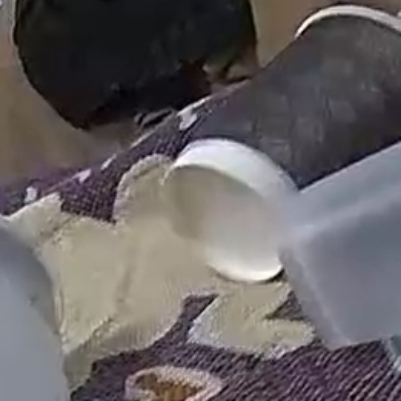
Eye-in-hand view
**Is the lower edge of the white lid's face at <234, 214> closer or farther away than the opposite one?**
farther away

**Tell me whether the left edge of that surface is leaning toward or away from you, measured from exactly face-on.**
away from me

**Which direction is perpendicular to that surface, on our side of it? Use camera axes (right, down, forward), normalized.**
(-0.64, 0.45, -0.62)

